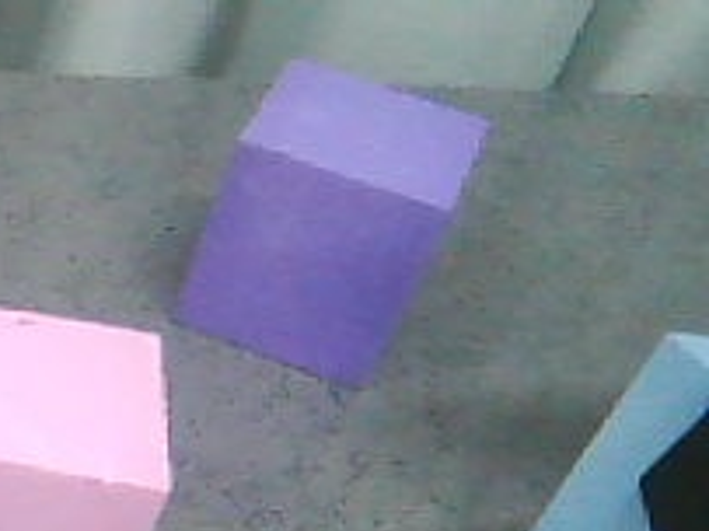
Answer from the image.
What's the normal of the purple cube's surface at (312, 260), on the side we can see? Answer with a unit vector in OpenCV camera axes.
(-0.20, 0.43, -0.88)
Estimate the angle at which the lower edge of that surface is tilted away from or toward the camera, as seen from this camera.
26° away
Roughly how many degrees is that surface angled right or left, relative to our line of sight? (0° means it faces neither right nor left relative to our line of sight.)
14° left
